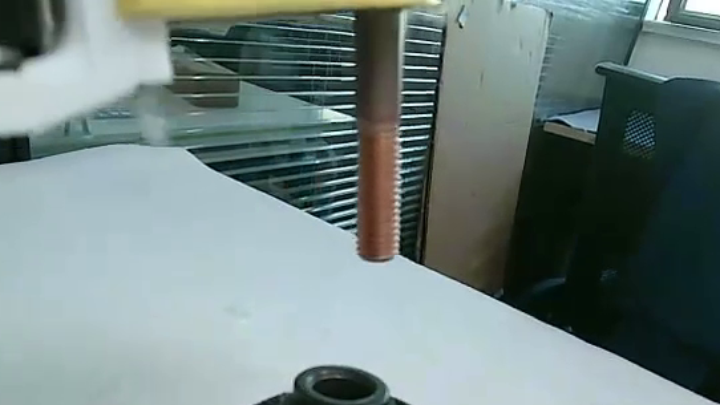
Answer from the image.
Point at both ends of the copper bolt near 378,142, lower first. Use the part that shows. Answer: 376,260 and 380,9
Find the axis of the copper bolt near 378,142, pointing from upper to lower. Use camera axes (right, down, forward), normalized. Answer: x=0.00, y=0.97, z=0.24
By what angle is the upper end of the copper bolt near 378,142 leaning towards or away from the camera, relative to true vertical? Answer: Away by 4 degrees
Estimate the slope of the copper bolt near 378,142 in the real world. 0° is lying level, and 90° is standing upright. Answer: 80 degrees
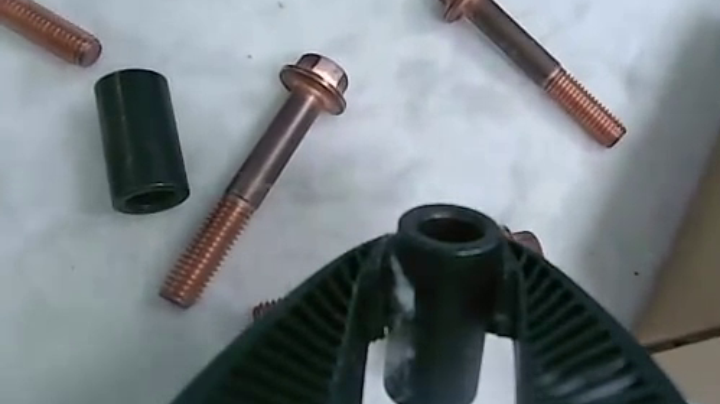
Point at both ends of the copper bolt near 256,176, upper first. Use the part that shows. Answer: 332,61 and 173,302
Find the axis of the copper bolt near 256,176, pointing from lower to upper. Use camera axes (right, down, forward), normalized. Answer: x=0.48, y=-0.85, z=0.24
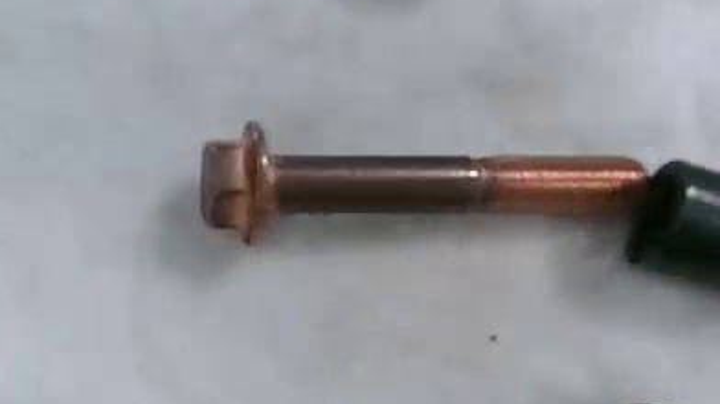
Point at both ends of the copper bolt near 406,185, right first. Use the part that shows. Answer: 647,183 and 201,186
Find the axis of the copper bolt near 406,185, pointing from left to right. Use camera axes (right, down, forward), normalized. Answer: x=0.97, y=0.01, z=0.25
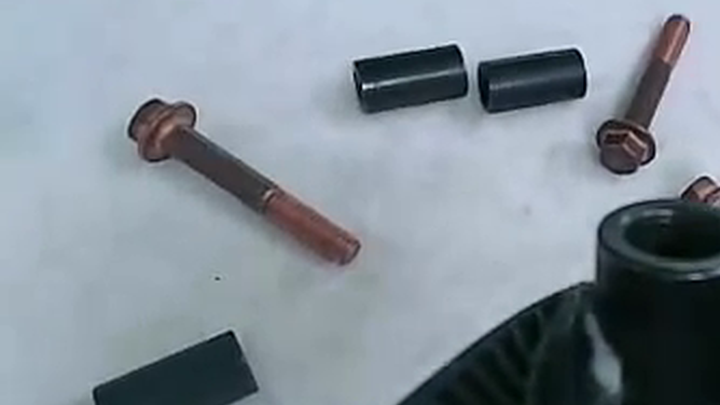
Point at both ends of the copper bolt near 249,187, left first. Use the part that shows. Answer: 135,112 and 354,256
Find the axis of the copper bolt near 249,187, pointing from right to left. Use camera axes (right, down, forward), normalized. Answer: x=-0.76, y=-0.53, z=0.36
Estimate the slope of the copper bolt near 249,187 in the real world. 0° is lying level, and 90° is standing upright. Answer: 2 degrees
